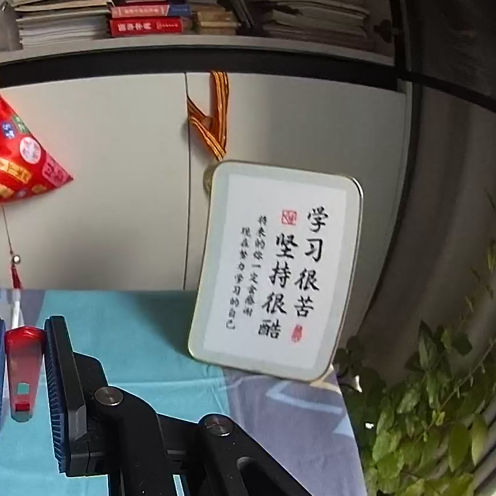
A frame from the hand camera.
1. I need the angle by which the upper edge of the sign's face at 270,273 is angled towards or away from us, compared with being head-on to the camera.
towards by 8°
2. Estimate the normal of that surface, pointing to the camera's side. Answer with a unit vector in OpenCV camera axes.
(0.01, 0.07, -1.00)
